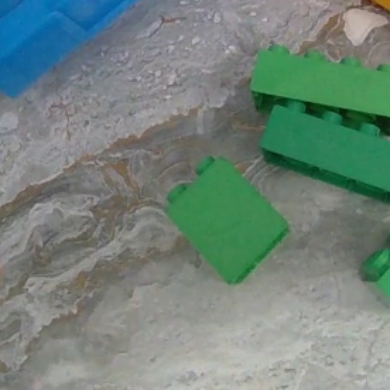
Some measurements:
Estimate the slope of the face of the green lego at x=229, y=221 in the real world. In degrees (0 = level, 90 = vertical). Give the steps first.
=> Normal (right, down, forward): x=-0.18, y=-0.10, z=-0.98
Up: x=-0.19, y=-0.12, z=-0.97
Result: 1°
